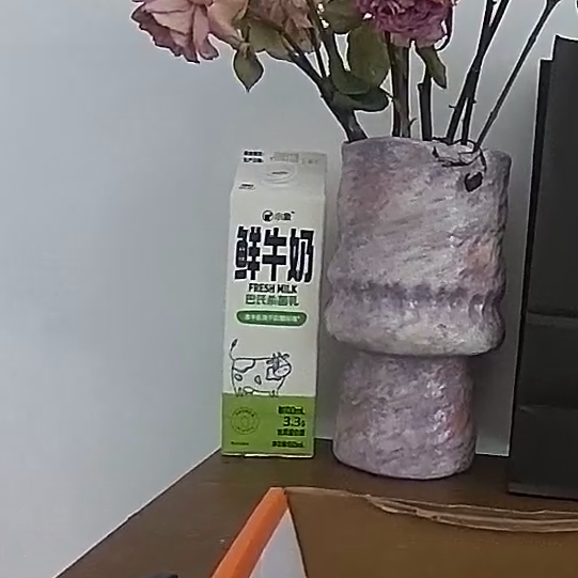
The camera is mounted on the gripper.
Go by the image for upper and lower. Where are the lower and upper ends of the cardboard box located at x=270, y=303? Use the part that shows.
x=266, y=455 and x=278, y=151
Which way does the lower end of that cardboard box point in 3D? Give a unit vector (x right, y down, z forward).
[-0.04, 1.00, 0.06]
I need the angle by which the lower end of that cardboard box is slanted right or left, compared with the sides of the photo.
2° left
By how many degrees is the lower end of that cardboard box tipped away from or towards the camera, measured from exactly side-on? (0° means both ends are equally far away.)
4° away
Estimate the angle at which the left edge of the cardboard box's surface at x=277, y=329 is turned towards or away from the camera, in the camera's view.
3° away
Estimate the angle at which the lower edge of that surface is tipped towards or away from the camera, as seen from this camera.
6° away
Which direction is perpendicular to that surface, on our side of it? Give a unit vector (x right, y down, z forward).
[-0.04, 0.06, -1.00]
